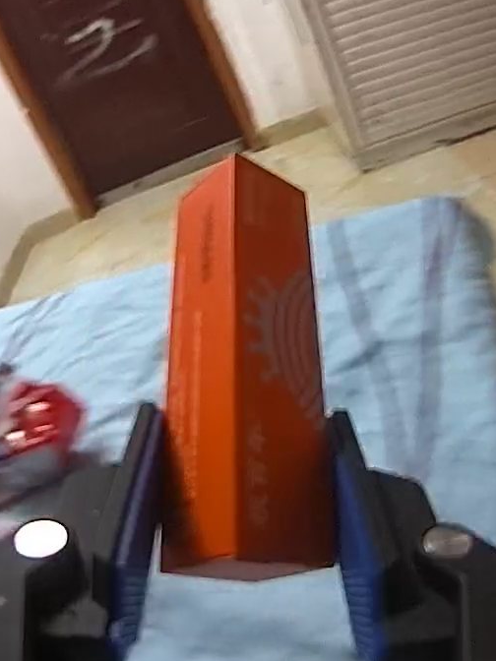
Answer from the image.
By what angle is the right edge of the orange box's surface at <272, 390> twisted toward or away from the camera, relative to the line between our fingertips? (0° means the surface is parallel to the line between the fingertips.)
Away by 32°.

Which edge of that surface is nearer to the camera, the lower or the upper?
Lower.

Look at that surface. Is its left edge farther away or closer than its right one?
Closer.

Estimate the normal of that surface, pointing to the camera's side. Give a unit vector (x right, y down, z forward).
[0.54, -0.41, -0.73]

